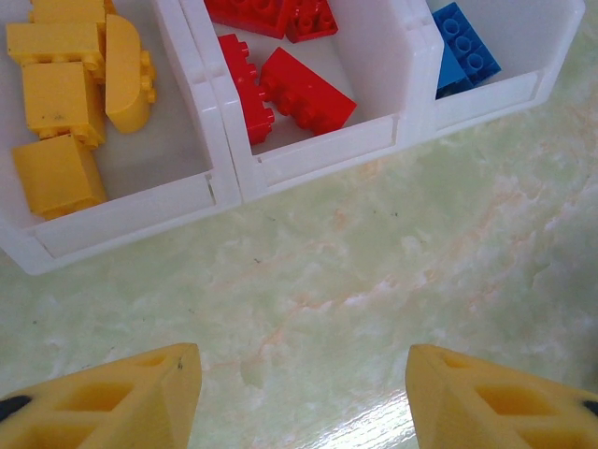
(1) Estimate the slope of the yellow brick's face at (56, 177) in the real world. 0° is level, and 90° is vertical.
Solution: 0 degrees
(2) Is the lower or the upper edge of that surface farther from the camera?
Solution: Upper
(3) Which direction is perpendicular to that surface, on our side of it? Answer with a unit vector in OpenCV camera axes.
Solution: x=0.18, y=-0.14, z=-0.97
